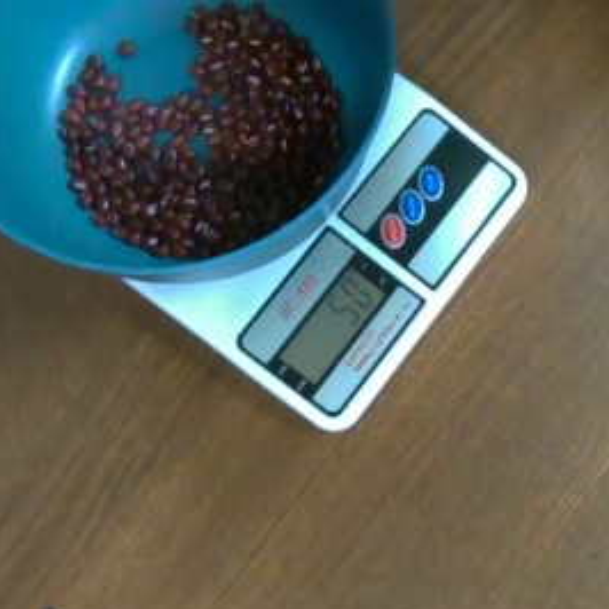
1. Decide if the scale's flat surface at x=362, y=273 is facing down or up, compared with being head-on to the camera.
Up
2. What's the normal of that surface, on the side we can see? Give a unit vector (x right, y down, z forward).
[-0.03, -0.22, -0.98]
